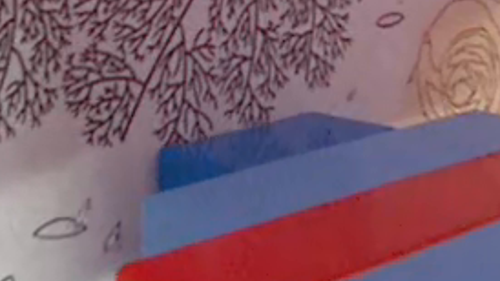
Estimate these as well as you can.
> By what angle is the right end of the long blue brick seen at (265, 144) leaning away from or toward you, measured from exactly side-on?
away from me by 32°
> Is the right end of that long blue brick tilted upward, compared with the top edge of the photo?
yes
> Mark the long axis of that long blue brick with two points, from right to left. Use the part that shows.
(375, 115) and (153, 172)
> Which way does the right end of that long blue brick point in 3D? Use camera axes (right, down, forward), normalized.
[0.83, -0.19, 0.52]
